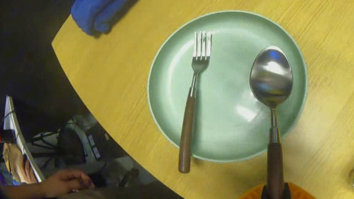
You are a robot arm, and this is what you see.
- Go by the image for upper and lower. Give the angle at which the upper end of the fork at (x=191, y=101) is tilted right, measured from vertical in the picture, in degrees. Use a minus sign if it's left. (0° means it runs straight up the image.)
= 10
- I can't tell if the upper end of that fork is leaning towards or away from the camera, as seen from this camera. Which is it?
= away
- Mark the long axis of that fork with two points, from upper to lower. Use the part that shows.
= (x=208, y=32) and (x=183, y=172)
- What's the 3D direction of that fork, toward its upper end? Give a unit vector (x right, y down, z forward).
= [0.17, -0.91, 0.37]
